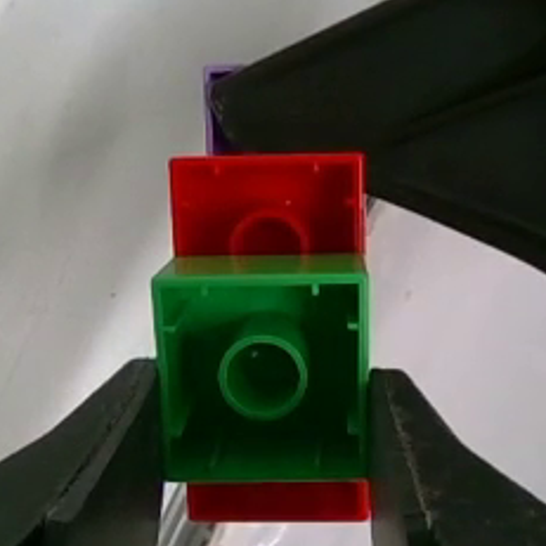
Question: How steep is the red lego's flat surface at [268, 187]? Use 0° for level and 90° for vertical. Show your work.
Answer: Normal (right, down, forward): x=-0.04, y=0.11, z=-0.99
Up: x=0.68, y=0.28, z=-0.68
Result: 48°

